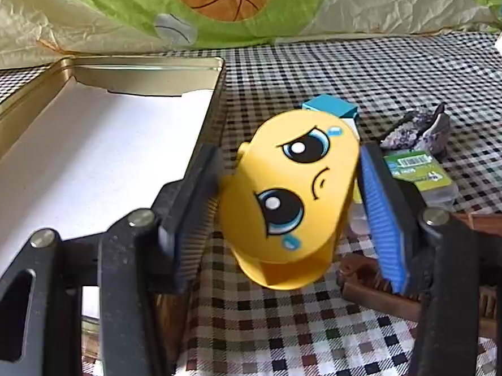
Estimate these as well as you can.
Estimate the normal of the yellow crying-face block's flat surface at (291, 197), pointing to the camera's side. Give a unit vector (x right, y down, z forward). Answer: [-0.14, -0.53, -0.84]
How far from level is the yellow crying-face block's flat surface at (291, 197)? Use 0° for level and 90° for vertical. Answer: 17 degrees
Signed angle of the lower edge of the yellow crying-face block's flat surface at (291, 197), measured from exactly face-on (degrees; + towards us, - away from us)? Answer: 30
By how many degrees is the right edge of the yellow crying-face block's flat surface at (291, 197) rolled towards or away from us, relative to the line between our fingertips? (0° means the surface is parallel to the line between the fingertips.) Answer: 4 degrees towards
